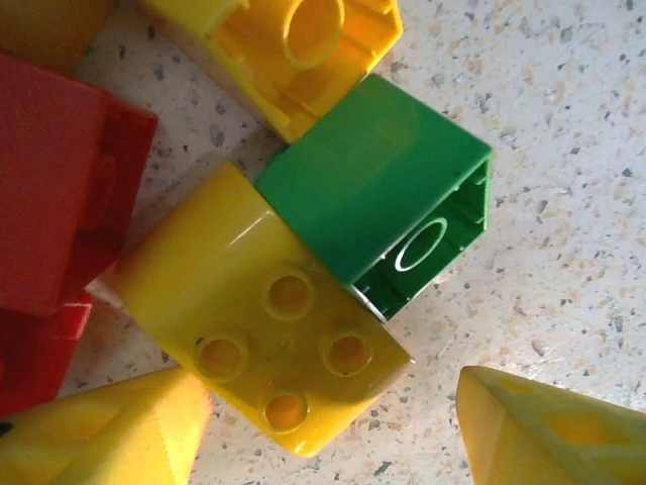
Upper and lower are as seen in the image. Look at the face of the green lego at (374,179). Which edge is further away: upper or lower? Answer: Upper.
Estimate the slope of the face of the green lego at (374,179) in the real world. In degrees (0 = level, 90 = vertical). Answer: 42°.
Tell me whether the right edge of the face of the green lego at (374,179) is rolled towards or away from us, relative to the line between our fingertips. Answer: Towards.
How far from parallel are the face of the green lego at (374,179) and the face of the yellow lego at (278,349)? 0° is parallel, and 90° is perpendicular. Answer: 41°.
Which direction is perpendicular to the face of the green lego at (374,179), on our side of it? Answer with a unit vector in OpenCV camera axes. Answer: [-0.26, -0.35, -0.90]
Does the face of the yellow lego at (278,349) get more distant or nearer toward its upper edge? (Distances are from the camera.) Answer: Nearer.
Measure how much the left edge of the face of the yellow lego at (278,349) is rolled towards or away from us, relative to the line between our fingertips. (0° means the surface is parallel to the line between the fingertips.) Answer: Towards by 11°.
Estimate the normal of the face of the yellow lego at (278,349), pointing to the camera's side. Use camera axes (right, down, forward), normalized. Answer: [0.17, 0.19, -0.97]
